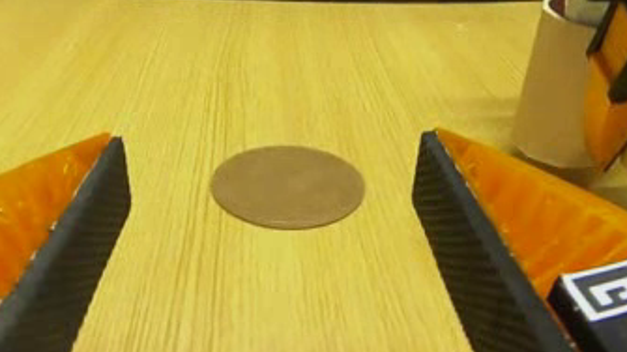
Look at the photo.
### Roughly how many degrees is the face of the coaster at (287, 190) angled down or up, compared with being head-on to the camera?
49 degrees up

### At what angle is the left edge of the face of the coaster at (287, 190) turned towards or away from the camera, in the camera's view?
5 degrees towards the camera

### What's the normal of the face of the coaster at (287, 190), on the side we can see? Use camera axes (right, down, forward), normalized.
(0.08, -0.77, -0.63)

